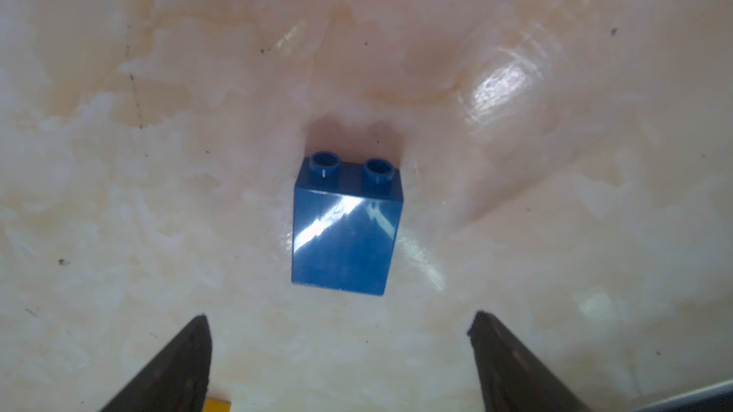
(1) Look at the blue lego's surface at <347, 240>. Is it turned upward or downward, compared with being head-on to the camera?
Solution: Down
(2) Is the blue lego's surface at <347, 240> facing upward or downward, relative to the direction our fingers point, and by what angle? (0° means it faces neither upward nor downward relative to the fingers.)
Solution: 2° down
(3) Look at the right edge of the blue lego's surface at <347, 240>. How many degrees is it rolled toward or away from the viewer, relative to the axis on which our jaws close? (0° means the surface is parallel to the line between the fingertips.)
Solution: 5° toward
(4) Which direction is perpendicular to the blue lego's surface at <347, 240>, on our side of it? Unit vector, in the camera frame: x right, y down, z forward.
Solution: x=-0.01, y=0.61, z=-0.79
